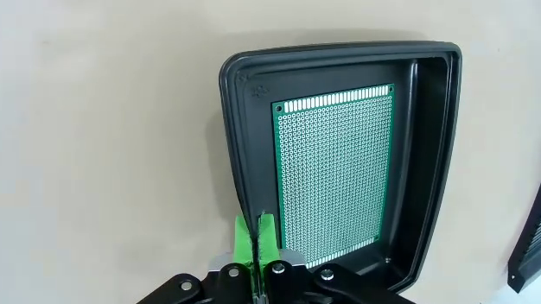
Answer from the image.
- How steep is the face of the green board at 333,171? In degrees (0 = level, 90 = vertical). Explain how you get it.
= Normal (right, down, forward): (0.31, 0.39, -0.87)
Up: (0.27, 0.38, -0.89)
Result: 3°
